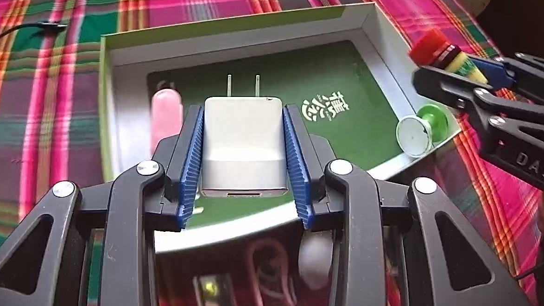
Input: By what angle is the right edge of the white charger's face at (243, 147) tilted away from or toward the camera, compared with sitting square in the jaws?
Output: away by 2°
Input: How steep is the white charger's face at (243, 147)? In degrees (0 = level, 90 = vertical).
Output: 7°
